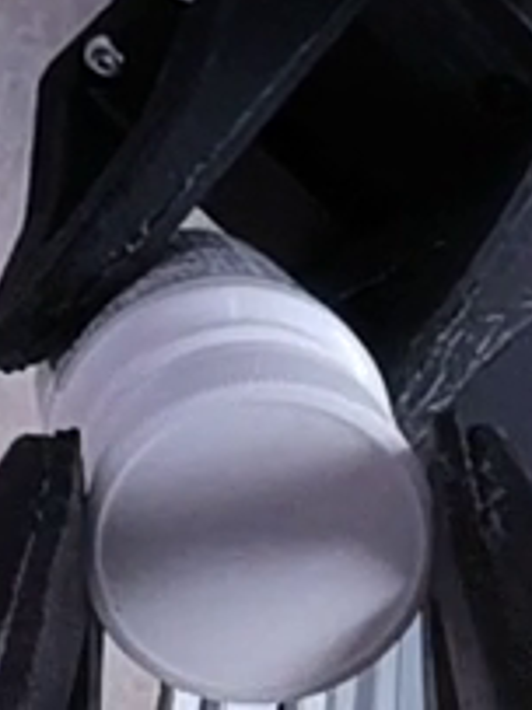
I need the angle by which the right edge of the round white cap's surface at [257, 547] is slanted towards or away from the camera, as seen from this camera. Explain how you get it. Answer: Normal (right, down, forward): x=0.05, y=0.18, z=-0.98
Result: 2° away
